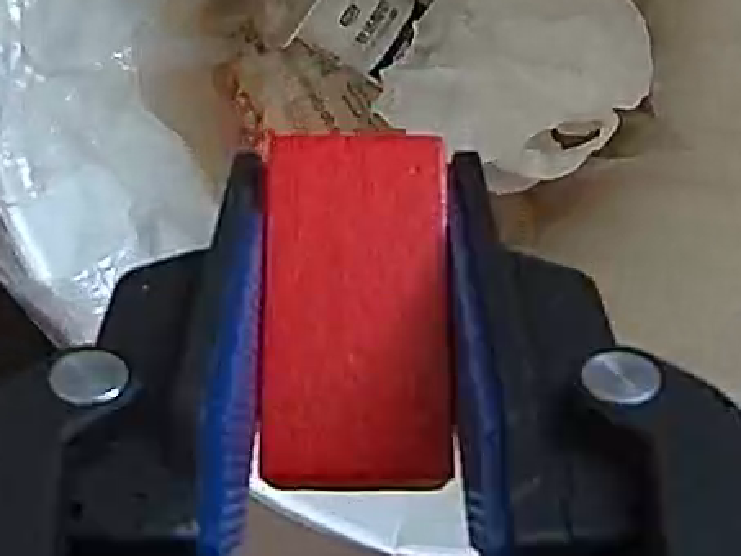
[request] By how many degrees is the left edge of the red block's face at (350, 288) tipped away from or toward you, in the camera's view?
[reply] 1° away
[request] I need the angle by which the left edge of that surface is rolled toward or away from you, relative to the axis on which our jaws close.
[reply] 1° away
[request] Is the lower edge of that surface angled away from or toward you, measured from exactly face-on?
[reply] Toward
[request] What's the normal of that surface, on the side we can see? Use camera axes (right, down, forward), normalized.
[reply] (0.01, -0.23, -0.97)
